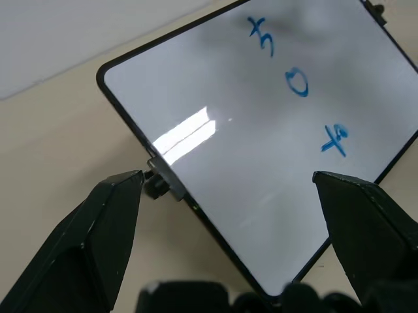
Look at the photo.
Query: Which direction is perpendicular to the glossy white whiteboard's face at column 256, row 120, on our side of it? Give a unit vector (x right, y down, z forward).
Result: (0.32, -0.25, -0.91)
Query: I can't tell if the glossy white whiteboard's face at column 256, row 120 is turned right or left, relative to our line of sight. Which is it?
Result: Right
